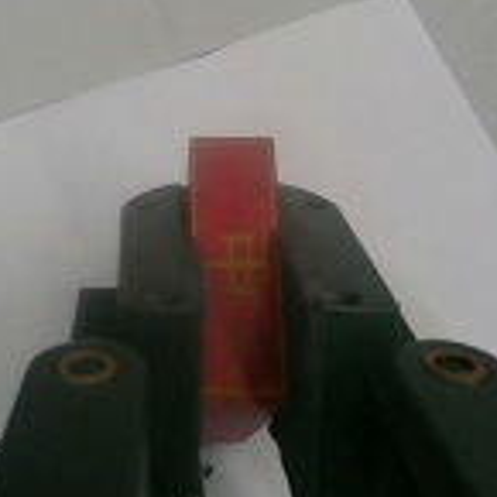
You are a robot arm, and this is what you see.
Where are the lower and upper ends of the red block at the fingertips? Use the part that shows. (254, 440) and (224, 137)
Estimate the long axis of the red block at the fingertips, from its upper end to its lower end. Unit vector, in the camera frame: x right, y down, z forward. [0.09, 0.91, -0.41]
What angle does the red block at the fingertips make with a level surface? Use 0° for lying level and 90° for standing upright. 4°.
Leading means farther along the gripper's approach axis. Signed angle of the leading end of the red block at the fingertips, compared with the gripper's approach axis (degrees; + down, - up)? -44
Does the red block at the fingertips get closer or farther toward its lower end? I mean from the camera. Closer.
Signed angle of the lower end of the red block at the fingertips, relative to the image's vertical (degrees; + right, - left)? 6
